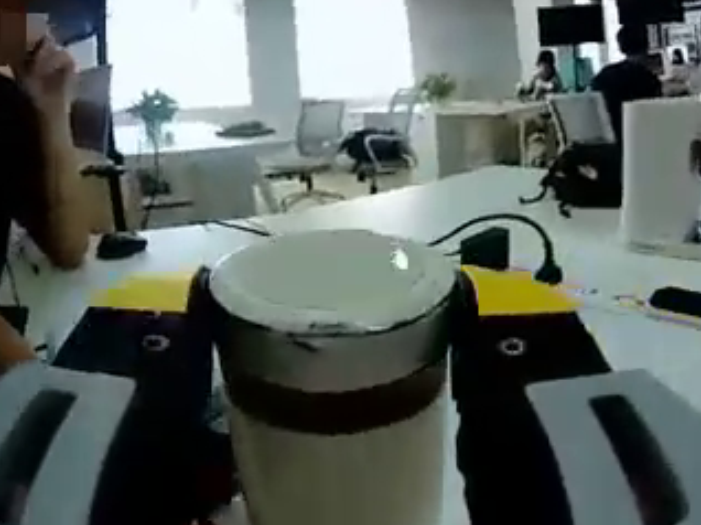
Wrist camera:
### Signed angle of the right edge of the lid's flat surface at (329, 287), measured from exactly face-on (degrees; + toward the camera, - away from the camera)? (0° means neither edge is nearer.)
4

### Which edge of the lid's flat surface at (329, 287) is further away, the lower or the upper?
upper

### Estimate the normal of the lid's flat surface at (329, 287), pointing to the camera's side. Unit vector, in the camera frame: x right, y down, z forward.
(-0.03, -0.88, -0.47)

